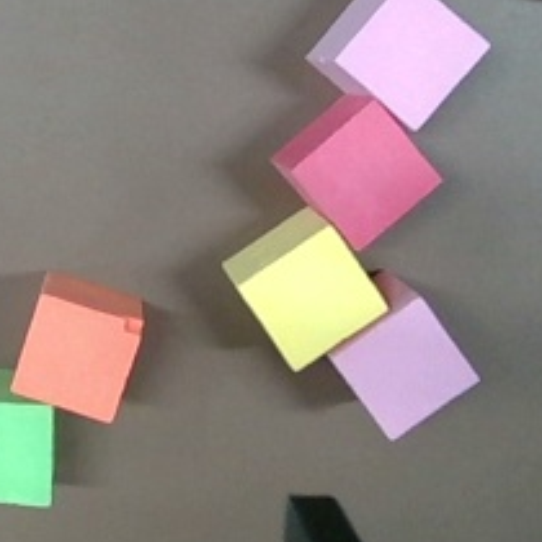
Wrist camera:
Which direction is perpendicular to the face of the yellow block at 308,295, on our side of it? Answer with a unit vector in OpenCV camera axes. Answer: (0.20, 0.22, -0.95)
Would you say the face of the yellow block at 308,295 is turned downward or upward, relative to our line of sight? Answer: down
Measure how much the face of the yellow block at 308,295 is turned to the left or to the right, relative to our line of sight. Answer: 14° right
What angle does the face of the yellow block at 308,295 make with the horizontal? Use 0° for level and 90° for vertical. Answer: 0°
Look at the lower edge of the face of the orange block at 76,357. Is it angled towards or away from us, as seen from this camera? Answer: away
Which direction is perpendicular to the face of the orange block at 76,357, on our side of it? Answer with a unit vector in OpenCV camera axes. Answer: (0.20, 0.21, -0.96)
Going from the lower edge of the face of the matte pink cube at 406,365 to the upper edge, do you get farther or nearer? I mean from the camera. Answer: nearer
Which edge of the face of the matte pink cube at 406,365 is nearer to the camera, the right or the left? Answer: left
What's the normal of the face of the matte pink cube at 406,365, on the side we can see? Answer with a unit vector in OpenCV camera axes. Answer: (0.20, 0.22, -0.96)
